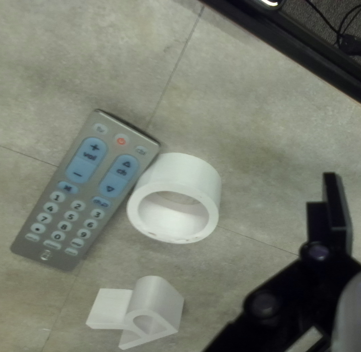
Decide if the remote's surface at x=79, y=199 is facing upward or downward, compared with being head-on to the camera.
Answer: Down
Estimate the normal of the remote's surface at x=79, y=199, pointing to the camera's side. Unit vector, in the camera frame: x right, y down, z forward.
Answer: (-0.12, 0.53, -0.84)
